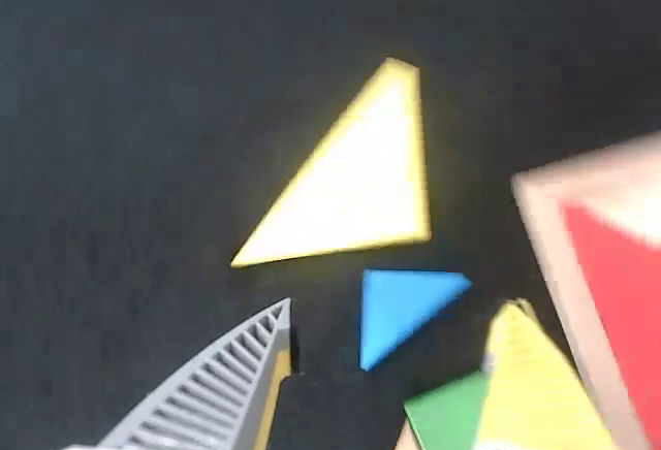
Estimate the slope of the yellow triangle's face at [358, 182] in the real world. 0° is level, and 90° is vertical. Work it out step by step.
Normal (right, down, forward): [-0.13, -0.09, -0.99]
Up: [-0.14, -0.10, -0.99]
Result: 0 degrees.
